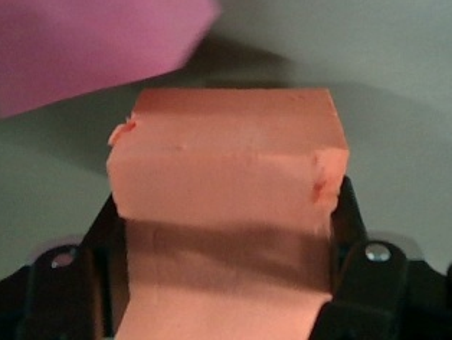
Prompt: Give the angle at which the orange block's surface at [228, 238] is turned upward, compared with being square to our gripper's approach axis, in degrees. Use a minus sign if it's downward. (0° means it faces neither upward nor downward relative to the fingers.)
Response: -1

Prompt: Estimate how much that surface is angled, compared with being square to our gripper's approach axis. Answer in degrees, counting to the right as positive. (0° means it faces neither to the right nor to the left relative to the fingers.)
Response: -1

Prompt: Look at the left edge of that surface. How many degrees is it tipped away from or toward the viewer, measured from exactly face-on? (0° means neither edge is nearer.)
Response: away by 5 degrees

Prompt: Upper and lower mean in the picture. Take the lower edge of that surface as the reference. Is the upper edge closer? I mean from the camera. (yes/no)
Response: yes

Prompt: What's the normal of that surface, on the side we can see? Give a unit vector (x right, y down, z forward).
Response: x=-0.08, y=0.42, z=-0.90

